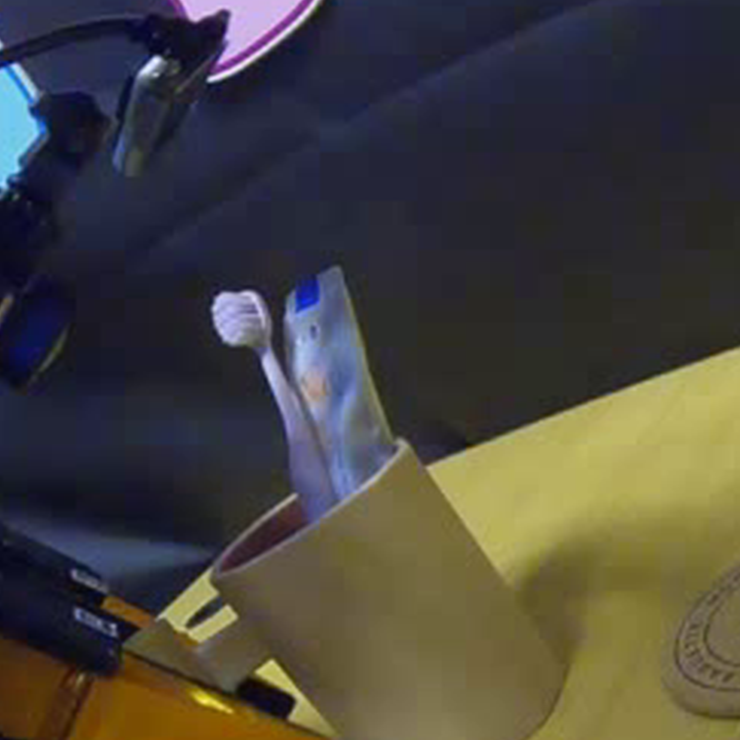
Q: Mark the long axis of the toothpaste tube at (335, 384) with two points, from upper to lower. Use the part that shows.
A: (303, 274) and (369, 493)
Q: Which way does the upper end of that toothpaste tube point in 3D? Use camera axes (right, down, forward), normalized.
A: [-0.26, -0.92, 0.29]
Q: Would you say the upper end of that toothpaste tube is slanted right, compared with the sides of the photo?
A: no
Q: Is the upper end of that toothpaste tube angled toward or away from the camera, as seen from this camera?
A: away
